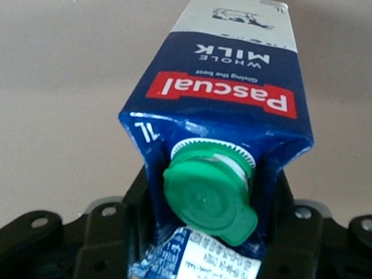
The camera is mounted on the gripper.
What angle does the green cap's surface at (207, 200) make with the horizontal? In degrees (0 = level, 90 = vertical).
12 degrees

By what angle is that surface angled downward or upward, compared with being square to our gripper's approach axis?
downward by 16 degrees

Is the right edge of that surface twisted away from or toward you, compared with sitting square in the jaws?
toward me

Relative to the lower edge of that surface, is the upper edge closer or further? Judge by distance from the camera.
closer

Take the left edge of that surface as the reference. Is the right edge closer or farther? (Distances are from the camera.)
closer

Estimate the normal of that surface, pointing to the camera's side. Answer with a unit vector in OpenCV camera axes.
(-0.32, 0.54, -0.78)

